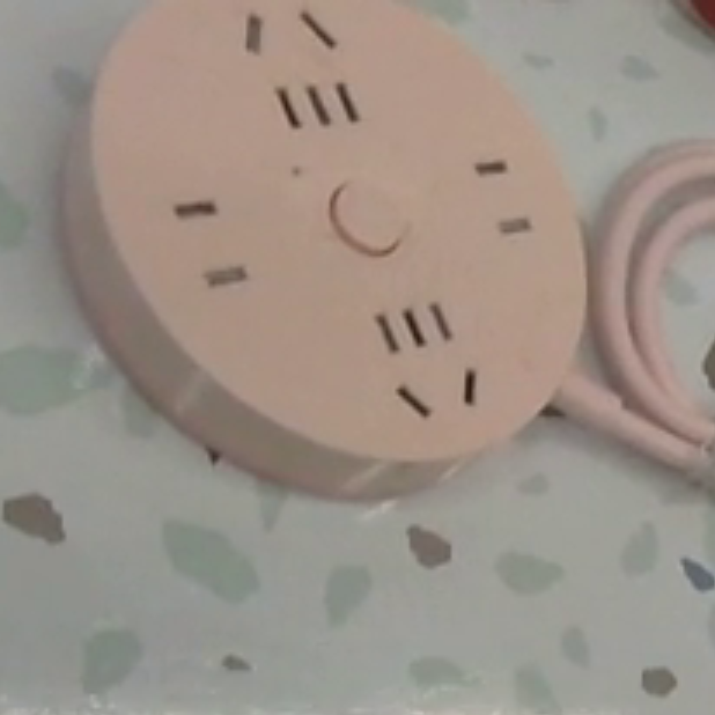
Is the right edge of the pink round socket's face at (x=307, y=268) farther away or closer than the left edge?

Farther away.

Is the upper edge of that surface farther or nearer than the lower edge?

Farther.

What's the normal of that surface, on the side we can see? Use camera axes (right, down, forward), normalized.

(0.35, -0.32, -0.88)

